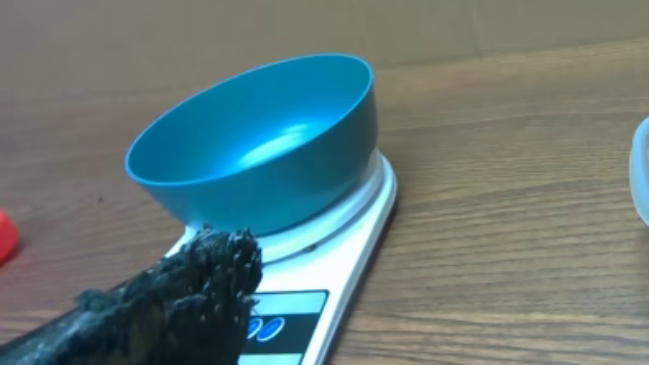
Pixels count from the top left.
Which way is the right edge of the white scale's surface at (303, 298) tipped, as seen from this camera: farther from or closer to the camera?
closer
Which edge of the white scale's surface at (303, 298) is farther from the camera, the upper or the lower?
upper
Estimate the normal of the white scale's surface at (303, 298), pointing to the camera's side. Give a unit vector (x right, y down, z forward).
(-0.37, -0.73, -0.58)
